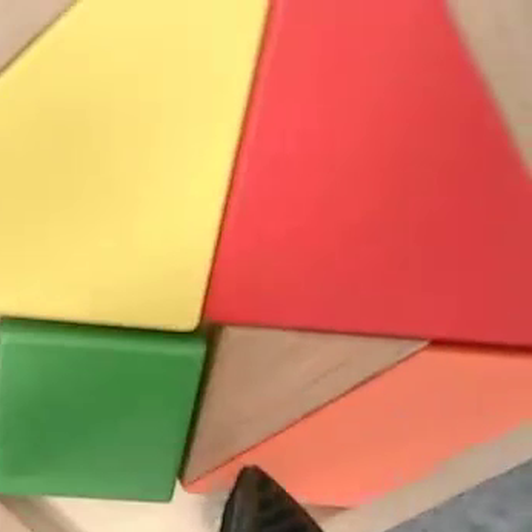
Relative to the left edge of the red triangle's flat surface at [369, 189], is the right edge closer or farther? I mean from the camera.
Farther.

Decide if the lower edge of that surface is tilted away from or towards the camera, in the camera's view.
Away.

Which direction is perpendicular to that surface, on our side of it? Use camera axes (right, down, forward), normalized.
[0.22, 0.40, -0.89]

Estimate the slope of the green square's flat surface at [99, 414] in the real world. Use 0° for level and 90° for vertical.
5 deg.

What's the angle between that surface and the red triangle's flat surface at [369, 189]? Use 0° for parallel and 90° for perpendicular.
3 deg.

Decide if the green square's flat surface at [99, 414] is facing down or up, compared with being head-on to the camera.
Down.

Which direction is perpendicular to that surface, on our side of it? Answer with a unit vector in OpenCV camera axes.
[0.26, 0.37, -0.89]

